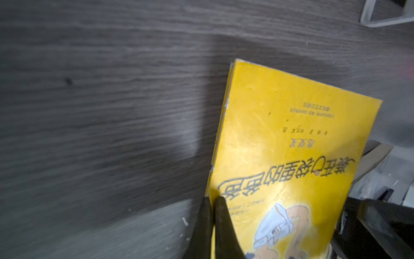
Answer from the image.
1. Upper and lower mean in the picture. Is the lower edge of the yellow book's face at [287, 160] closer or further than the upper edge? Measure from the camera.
Further.
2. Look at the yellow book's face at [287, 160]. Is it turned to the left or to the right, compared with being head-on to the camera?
Right.
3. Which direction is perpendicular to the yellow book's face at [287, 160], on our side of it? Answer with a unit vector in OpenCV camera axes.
(0.30, 0.29, -0.91)
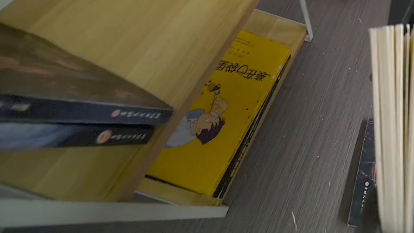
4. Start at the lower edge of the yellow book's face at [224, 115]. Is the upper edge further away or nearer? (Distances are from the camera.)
Further away.
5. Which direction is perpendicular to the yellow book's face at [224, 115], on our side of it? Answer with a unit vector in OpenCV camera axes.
(-0.35, -0.34, -0.87)
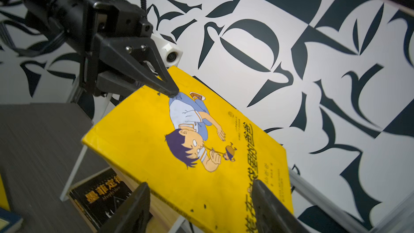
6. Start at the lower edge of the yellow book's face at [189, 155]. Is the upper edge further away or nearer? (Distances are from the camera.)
Further away.
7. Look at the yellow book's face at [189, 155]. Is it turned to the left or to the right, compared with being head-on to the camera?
Right.
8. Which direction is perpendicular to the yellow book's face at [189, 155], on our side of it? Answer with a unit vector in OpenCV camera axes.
(0.53, -0.54, -0.66)
